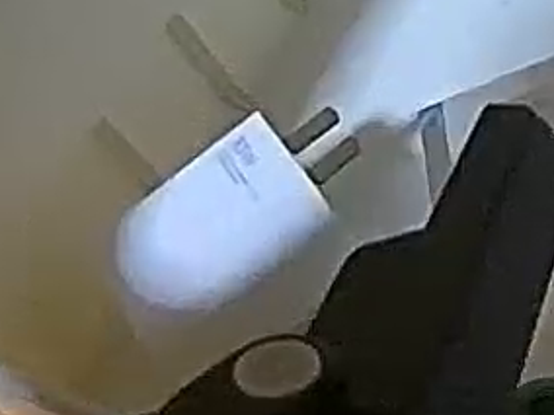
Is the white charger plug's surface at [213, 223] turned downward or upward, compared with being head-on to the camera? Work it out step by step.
Normal (right, down, forward): x=-0.49, y=-0.53, z=-0.69
Result: upward
